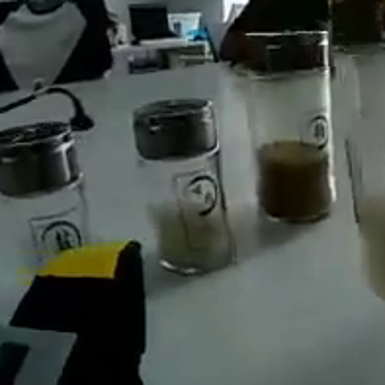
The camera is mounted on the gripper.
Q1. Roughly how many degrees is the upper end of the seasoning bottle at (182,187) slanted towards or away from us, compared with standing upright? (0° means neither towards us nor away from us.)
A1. 3° away from us

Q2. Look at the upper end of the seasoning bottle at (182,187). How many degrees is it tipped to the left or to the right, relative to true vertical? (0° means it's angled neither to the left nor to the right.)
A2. 1° to the left

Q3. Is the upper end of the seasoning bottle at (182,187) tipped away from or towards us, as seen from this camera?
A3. towards us

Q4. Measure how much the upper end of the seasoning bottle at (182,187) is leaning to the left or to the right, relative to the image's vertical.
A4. 11° to the left

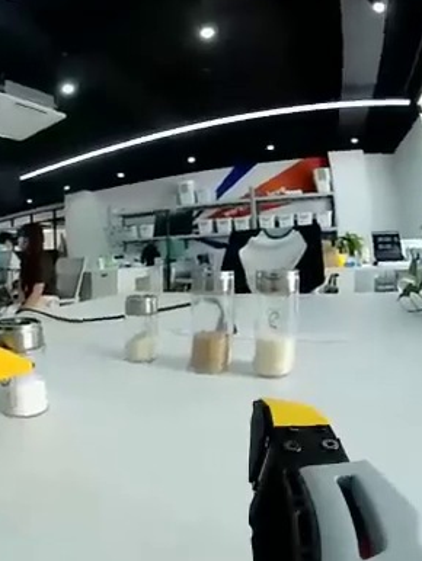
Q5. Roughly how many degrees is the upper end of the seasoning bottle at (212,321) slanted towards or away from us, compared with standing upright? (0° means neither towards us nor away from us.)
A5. 2° away from us

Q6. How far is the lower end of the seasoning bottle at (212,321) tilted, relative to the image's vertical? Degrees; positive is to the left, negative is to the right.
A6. 2

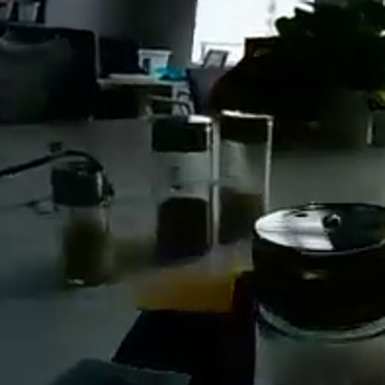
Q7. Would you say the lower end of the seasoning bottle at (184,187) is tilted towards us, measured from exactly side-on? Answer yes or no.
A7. no

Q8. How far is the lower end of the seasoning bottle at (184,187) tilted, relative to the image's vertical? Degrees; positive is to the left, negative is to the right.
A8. 0

